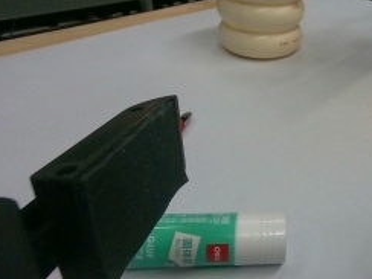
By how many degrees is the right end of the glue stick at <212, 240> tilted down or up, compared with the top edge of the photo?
1° up
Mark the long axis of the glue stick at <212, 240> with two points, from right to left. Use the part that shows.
<285, 239> and <131, 242>
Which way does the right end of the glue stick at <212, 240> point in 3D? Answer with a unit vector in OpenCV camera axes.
(0.97, 0.04, -0.22)
